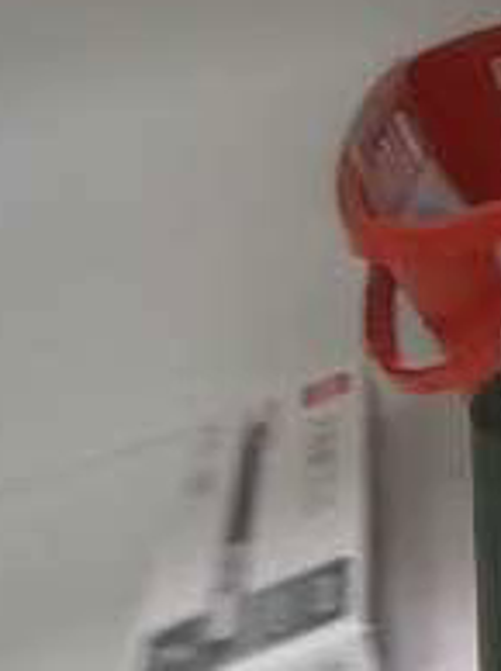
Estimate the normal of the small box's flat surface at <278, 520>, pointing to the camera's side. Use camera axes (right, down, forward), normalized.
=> (-0.33, -0.86, -0.38)
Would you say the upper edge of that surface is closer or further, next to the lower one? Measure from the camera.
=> further
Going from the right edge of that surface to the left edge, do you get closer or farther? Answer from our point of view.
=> farther
